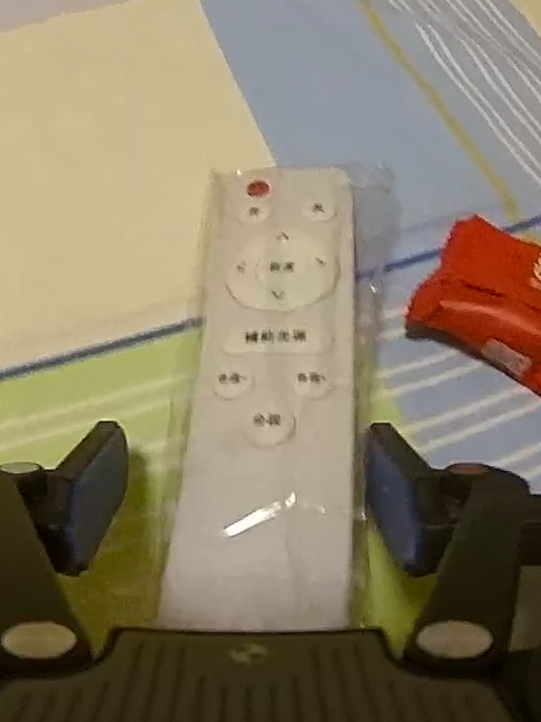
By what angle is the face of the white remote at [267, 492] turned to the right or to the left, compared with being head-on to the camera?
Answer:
To the left by 3°.
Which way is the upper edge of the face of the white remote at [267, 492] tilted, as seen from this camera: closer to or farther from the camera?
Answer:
Farther from the camera.
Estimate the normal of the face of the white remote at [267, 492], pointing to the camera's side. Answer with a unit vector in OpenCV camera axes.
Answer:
x=-0.05, y=-0.51, z=-0.86
